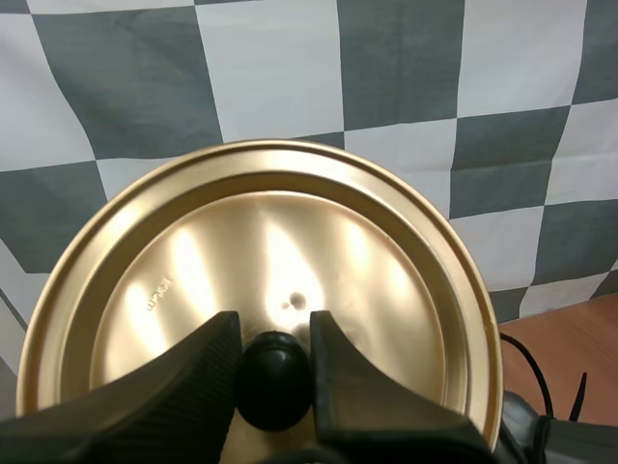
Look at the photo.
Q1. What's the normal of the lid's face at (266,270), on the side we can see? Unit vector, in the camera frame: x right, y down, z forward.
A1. x=0.07, y=-0.18, z=-0.98

